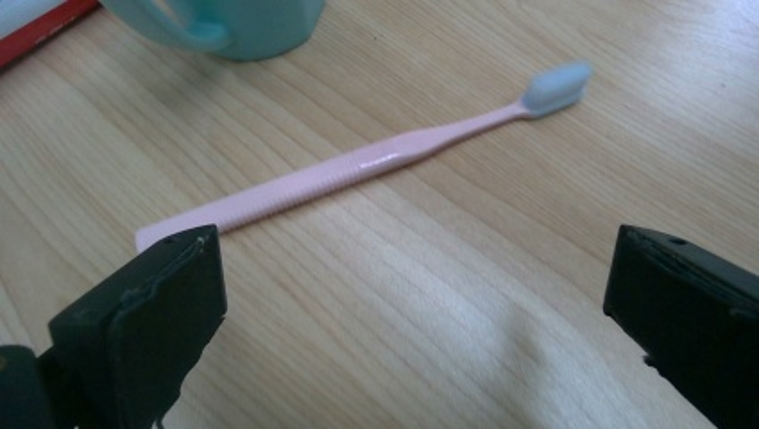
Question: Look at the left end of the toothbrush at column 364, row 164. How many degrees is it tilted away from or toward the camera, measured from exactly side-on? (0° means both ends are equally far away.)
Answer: toward the camera by 11°

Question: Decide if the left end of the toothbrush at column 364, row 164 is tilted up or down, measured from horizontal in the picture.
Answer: down

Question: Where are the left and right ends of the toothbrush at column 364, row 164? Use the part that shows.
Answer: column 136, row 245 and column 595, row 82

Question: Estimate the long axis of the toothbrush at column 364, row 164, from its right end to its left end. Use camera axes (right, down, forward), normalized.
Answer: (-0.93, 0.35, -0.13)

